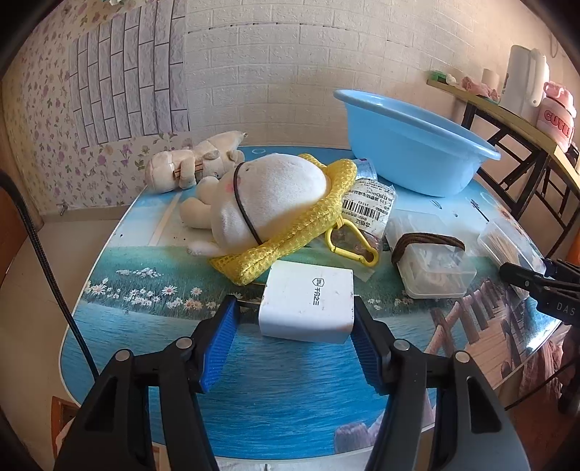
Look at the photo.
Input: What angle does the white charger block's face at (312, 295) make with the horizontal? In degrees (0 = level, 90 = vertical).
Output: 4°.
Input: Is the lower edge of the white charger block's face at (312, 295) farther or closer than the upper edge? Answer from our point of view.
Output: Closer.
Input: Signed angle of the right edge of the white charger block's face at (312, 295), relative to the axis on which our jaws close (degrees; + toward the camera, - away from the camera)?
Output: 0
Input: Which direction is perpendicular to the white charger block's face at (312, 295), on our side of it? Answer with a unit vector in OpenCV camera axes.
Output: (0.01, -0.70, -0.71)
